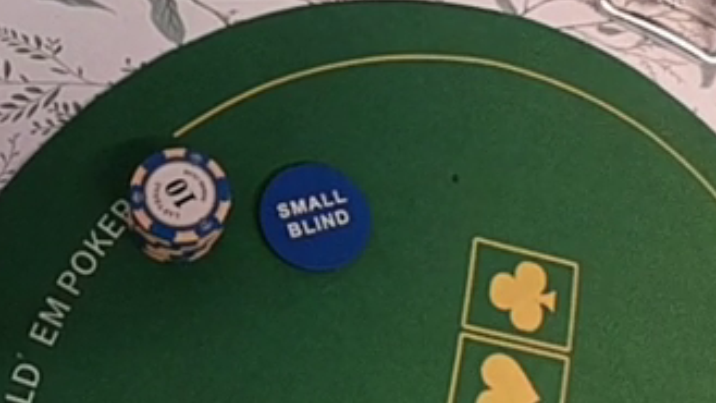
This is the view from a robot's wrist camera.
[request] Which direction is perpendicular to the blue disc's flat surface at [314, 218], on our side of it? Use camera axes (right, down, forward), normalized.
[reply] [0.26, -0.37, -0.89]
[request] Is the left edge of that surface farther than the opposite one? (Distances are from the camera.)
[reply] No
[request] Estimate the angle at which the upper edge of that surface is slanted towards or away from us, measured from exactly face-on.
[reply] 21° away
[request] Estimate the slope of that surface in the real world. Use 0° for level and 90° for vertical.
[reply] 1°
